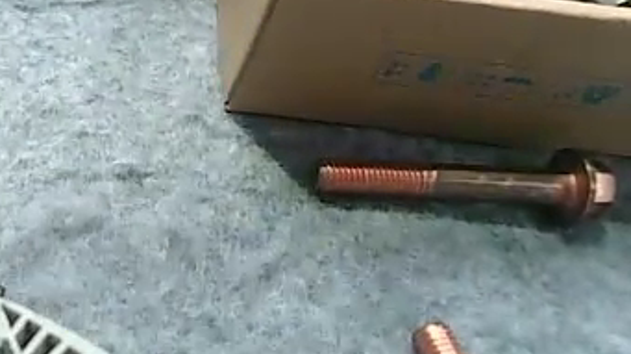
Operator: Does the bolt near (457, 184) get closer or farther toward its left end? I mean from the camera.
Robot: closer
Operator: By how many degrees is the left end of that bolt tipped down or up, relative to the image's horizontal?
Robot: up by 2°
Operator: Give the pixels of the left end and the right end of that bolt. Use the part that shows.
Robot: (317, 178) and (615, 190)
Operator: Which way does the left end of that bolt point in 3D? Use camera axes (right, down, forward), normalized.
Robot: (-0.95, -0.04, -0.30)
